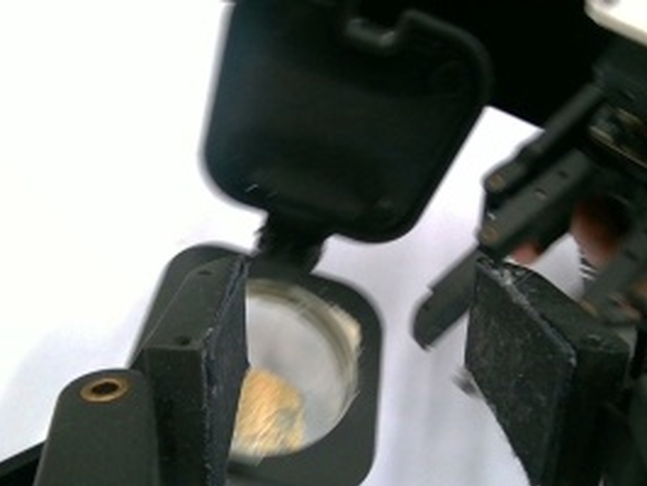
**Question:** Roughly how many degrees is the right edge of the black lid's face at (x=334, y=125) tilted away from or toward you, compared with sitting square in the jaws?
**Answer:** toward me by 6 degrees

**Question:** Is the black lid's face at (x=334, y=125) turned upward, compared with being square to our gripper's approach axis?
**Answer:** no

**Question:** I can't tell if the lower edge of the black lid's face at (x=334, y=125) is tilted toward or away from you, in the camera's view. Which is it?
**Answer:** away from me

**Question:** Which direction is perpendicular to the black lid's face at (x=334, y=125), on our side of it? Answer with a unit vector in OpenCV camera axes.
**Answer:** x=-0.09, y=0.63, z=-0.77

